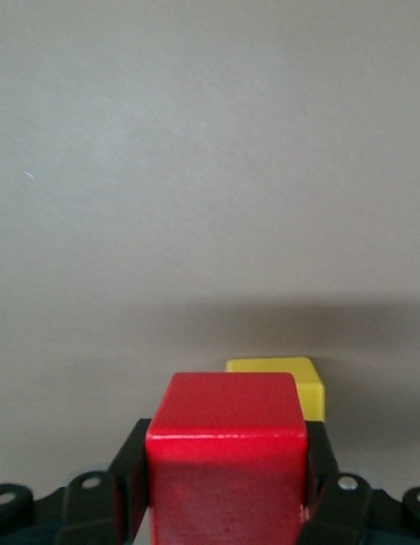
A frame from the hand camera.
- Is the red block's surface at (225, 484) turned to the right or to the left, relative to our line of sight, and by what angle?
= left by 2 degrees
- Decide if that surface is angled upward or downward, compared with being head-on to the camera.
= down
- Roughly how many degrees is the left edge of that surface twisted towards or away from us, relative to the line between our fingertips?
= towards by 2 degrees
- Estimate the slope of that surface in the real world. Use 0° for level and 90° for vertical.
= 2 degrees
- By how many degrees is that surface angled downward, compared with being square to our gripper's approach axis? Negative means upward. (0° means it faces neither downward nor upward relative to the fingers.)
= 4
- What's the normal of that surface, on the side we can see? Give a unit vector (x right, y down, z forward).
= (-0.07, 0.14, -0.99)
